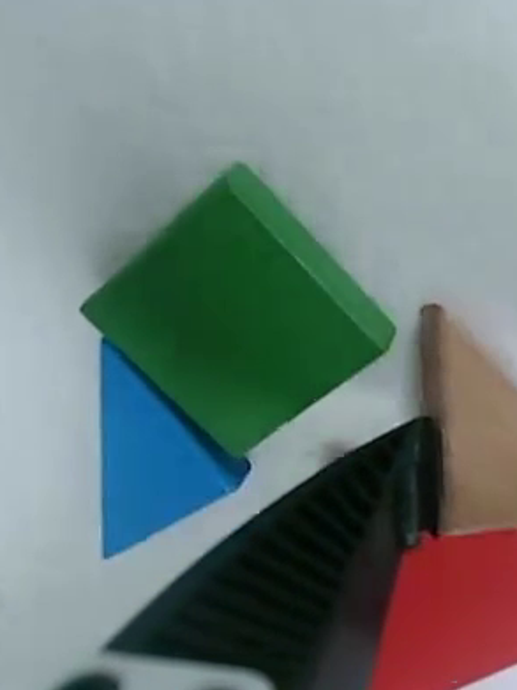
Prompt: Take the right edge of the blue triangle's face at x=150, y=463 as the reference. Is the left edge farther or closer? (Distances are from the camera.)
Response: farther

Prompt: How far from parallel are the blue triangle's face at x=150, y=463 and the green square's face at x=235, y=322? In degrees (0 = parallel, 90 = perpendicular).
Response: 1°

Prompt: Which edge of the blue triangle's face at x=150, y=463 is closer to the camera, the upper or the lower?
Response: the upper edge

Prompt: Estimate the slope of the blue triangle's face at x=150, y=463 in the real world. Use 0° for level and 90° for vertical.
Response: 3°

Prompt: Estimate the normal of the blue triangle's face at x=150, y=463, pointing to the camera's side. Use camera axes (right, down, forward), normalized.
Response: x=-0.35, y=0.44, z=-0.83

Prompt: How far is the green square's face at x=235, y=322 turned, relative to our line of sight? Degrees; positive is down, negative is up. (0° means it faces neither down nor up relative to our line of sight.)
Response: 28

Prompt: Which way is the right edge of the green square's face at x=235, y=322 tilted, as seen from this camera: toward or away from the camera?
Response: toward the camera

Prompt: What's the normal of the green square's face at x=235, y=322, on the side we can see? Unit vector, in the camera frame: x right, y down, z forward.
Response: x=-0.34, y=0.45, z=-0.82

